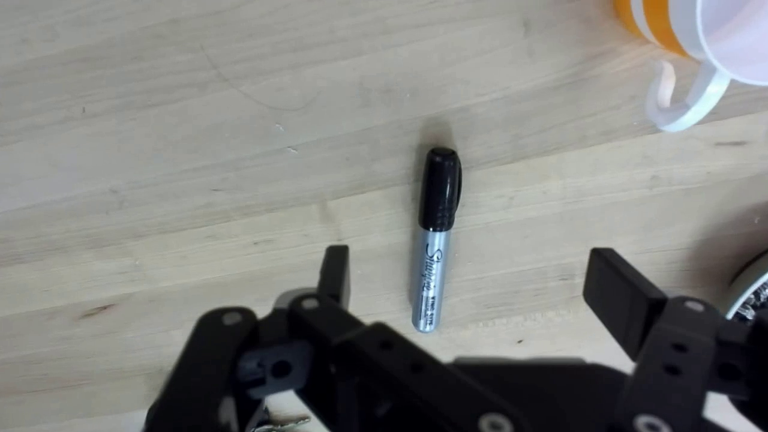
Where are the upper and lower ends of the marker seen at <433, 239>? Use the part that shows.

<444, 147> and <422, 332>

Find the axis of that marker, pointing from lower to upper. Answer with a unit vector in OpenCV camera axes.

x=0.04, y=-0.85, z=-0.52

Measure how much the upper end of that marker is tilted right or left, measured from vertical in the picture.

7° right.

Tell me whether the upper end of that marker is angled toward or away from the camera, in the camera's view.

Toward.

